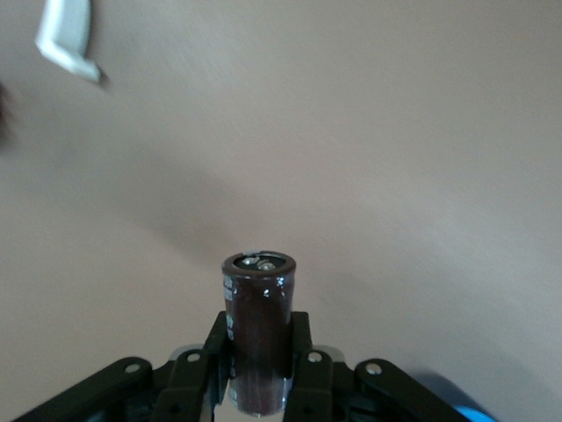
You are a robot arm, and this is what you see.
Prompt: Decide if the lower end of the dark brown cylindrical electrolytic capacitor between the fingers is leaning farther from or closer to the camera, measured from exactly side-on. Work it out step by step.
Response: Ends: lower 261,415; upper 258,251
Axis, upper to lower (right, down, forward): x=0.01, y=0.98, z=0.19
Result: Farther.

